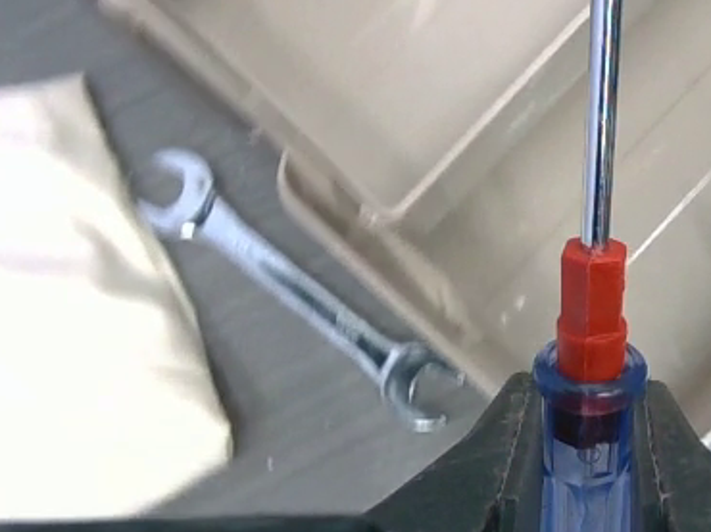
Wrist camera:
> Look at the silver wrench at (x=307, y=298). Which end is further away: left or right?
left
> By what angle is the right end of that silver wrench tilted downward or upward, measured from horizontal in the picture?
39° down
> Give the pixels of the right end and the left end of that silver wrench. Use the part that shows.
(x=452, y=414) and (x=142, y=166)
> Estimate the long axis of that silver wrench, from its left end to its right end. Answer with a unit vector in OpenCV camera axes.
[0.73, 0.59, -0.35]
